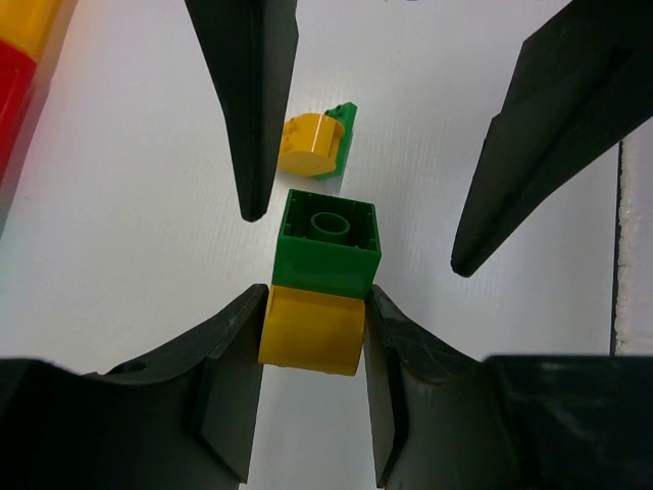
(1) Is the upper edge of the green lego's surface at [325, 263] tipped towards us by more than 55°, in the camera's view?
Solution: No.
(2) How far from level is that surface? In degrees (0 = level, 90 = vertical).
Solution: 46°.
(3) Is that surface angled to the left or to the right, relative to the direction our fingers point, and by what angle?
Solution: Left by 2°.
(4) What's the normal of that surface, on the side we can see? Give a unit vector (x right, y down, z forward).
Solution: [-0.04, 0.57, -0.82]
